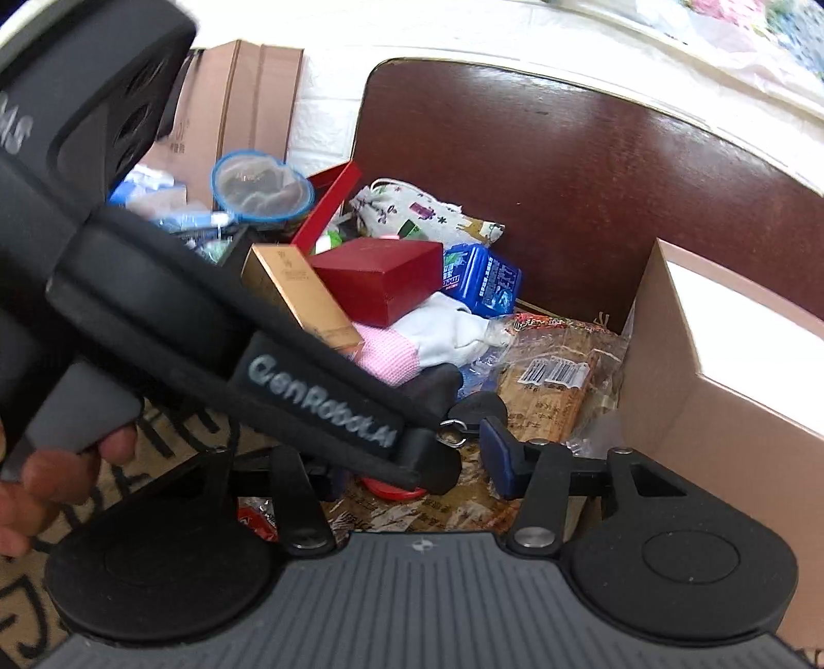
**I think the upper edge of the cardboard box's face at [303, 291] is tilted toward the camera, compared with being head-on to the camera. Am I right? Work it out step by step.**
Normal (right, down, forward): x=0.45, y=-0.68, z=-0.58
Result: No.

